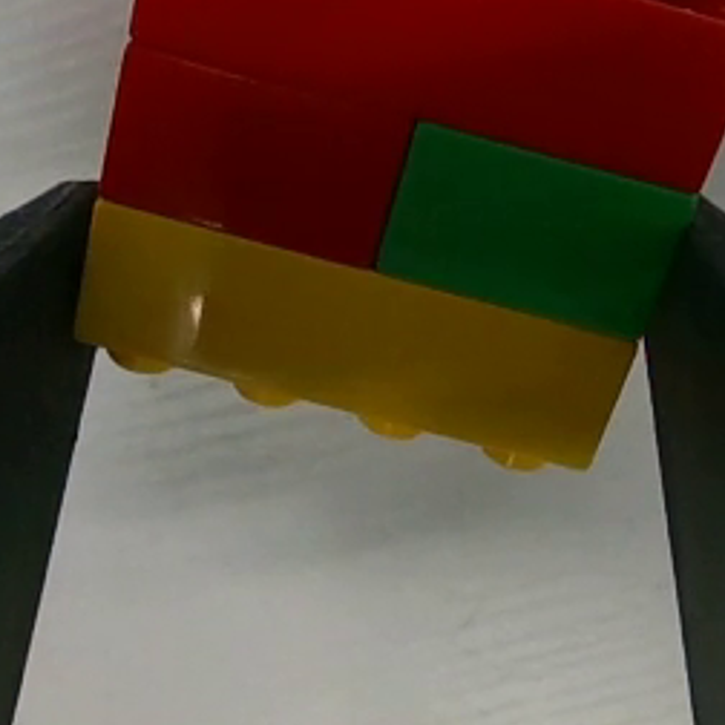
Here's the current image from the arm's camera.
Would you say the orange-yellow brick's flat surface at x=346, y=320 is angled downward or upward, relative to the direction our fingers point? up
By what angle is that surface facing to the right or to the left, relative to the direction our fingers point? left by 2 degrees
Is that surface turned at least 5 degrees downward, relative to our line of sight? yes
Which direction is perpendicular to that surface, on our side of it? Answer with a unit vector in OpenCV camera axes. (-0.06, 0.51, -0.86)
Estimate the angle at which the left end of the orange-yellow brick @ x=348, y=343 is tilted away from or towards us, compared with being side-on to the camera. towards by 4 degrees
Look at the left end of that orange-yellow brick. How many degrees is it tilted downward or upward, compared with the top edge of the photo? up by 14 degrees
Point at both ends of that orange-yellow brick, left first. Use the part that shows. x=76, y=274 and x=621, y=411
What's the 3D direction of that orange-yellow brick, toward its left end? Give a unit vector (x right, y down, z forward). (-0.97, -0.24, -0.08)
